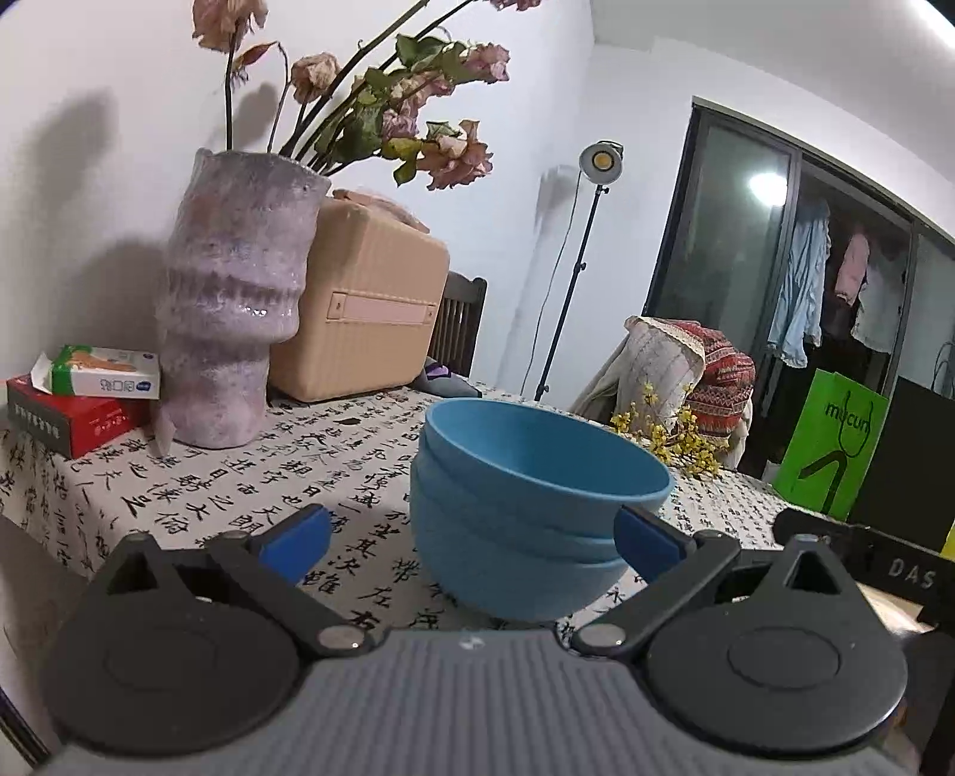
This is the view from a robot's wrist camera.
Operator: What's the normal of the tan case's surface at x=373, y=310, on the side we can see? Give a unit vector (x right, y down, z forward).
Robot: x=0.90, y=0.33, z=-0.29
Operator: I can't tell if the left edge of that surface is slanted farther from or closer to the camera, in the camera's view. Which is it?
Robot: closer to the camera
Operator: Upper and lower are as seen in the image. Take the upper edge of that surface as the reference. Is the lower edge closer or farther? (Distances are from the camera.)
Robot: farther
